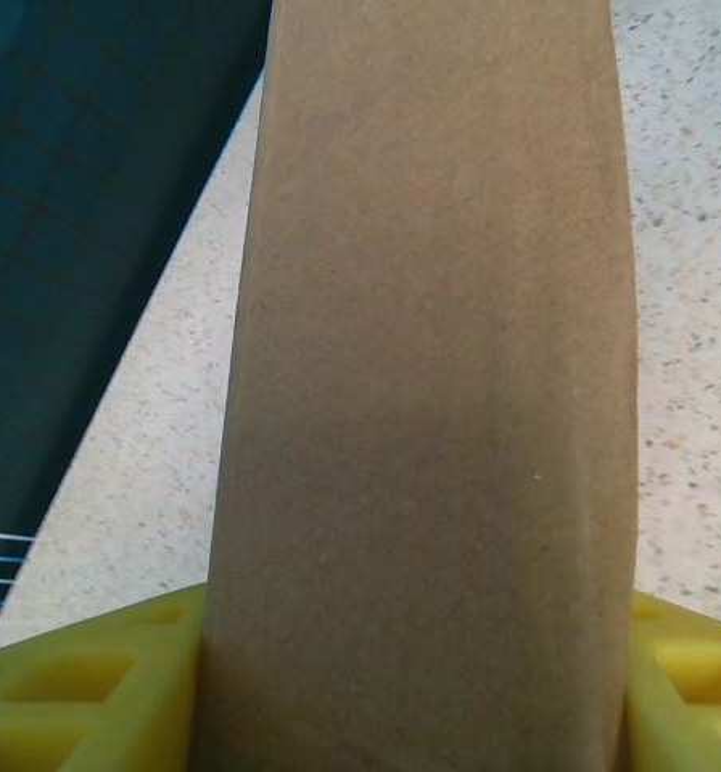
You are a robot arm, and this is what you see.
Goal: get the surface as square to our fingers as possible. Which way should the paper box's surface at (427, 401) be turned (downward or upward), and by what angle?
Turn it downward by 40 deg

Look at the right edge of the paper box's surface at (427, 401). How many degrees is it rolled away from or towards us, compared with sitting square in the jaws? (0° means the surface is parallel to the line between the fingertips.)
Towards us by 7 deg

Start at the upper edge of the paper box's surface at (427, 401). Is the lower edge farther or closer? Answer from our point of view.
Closer

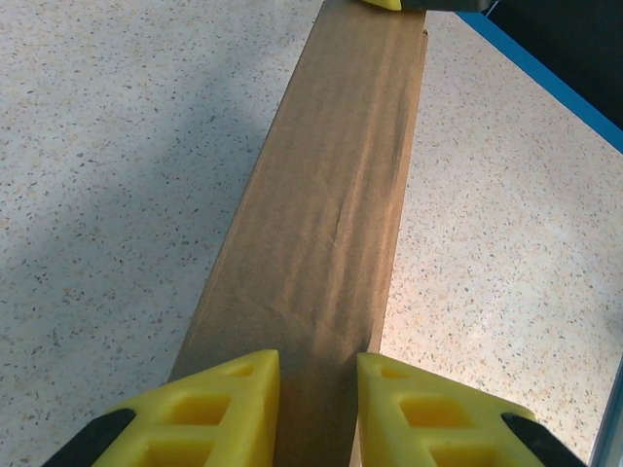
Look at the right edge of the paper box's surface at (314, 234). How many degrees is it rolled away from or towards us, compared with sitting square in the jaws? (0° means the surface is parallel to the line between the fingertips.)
Away from us by 2 deg

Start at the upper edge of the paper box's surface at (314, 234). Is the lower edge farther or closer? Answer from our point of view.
Closer

